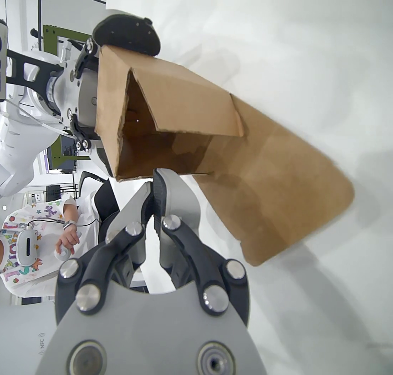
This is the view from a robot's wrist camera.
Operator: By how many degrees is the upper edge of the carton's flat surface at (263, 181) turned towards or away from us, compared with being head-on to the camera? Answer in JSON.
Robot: {"direction": "towards", "degrees": 5}
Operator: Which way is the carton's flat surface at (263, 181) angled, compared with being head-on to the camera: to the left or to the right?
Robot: left
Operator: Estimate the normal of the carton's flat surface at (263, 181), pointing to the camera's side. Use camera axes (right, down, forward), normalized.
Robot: (-0.72, 0.10, -0.69)
